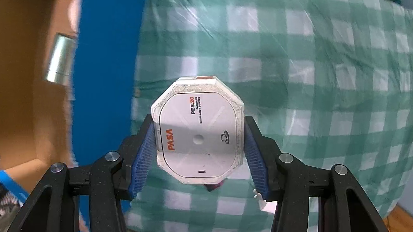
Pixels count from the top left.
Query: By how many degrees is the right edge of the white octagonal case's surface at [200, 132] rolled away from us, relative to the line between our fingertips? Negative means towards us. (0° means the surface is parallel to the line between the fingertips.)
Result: -3
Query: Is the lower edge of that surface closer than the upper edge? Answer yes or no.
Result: No
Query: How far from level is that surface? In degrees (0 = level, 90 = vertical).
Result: 4 deg
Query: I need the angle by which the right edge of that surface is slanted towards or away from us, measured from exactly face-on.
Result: 3 deg towards
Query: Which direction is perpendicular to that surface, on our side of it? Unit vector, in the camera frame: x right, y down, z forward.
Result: [-0.01, 0.21, -0.98]
